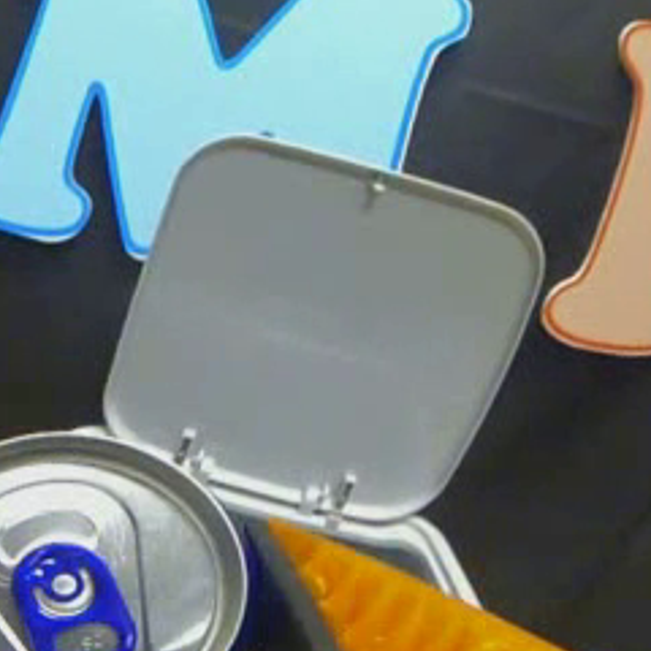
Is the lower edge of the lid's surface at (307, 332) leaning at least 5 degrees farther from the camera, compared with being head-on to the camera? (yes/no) yes
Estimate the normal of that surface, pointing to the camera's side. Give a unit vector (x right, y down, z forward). x=0.05, y=0.29, z=-0.95
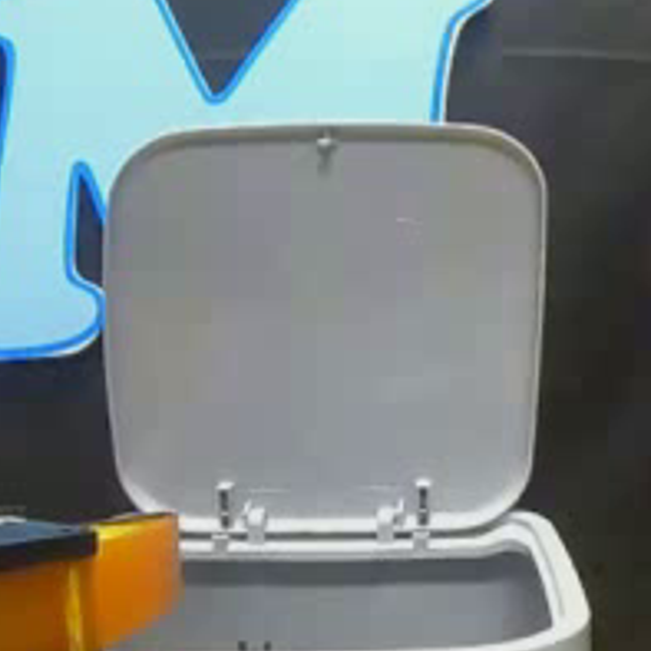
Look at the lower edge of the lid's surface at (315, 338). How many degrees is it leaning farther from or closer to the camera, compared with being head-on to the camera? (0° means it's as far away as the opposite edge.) farther by 8 degrees
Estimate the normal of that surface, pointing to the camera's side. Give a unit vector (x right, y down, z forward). x=-0.10, y=0.13, z=-0.99
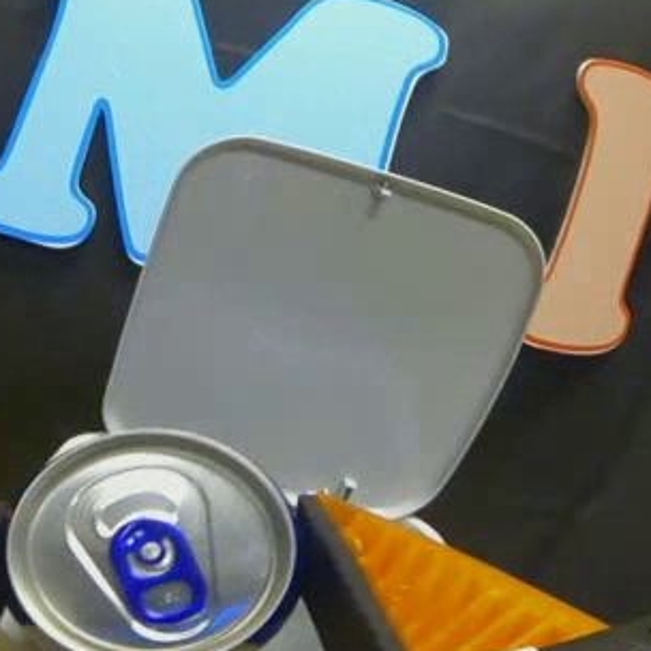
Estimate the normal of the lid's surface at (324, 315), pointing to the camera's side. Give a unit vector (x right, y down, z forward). x=0.09, y=0.31, z=-0.95
